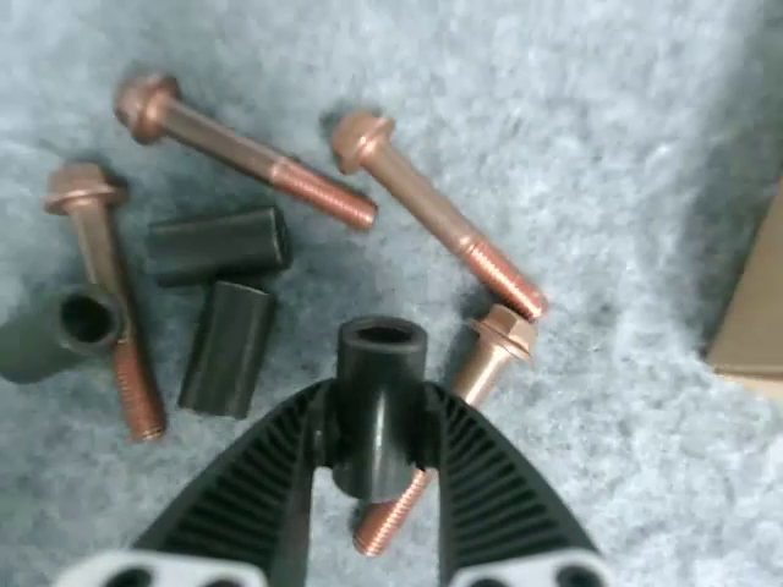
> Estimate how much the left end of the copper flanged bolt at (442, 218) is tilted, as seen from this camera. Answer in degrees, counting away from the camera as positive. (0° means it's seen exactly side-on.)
2
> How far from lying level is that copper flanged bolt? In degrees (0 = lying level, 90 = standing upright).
3°
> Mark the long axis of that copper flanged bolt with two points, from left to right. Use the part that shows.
(341, 120) and (542, 313)
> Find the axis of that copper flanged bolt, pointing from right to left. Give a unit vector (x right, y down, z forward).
(-0.72, -0.69, 0.01)
